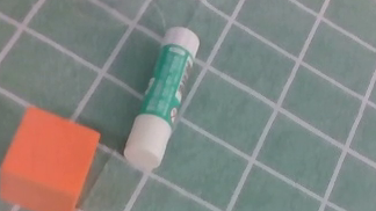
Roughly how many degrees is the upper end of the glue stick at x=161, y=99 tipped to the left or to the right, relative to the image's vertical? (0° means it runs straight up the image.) right by 18 degrees
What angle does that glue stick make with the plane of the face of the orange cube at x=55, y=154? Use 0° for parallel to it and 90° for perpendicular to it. 2 degrees
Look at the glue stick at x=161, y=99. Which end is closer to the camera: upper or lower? lower
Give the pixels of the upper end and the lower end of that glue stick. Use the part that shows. x=185, y=28 and x=139, y=168
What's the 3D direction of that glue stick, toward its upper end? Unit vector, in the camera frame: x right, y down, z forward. (0.25, -0.79, 0.56)
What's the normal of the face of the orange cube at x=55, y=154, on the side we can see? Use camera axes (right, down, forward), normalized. (0.28, -0.47, -0.84)
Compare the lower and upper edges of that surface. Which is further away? upper
